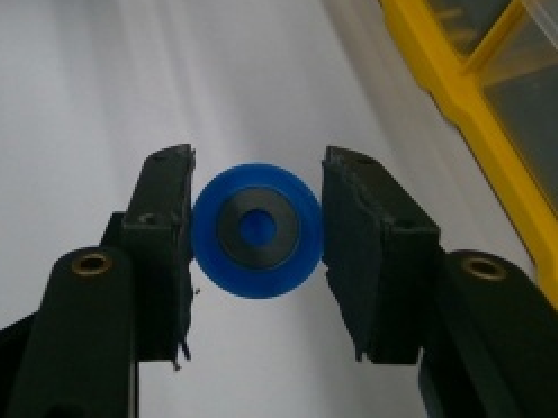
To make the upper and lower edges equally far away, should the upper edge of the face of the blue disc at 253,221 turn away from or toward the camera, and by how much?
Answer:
Turn it toward the camera by 2°.
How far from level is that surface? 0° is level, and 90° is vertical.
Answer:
15°.
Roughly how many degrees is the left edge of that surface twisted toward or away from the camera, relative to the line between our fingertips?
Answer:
Away from the camera by 5°.
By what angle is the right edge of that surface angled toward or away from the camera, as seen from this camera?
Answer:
Away from the camera by 1°.
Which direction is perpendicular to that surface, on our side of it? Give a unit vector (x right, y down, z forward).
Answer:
(0.07, -0.05, -1.00)
